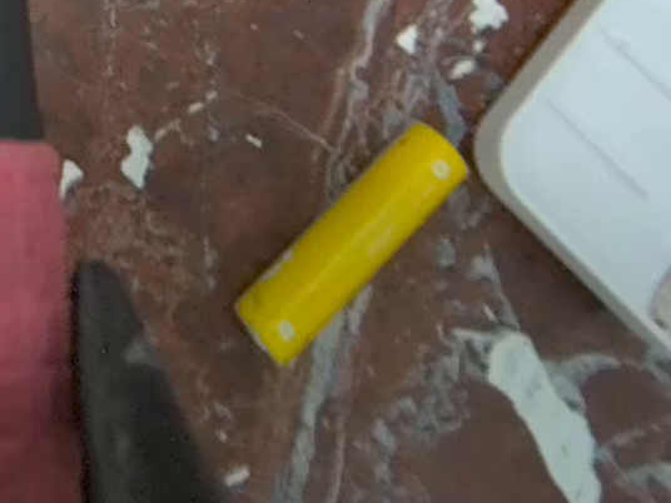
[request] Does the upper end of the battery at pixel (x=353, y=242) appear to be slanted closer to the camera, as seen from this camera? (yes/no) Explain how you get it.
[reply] Ends: upper (x=447, y=141); lower (x=257, y=343)
Axis, lower to upper (right, down, forward): (0.71, -0.69, 0.14)
Result: no
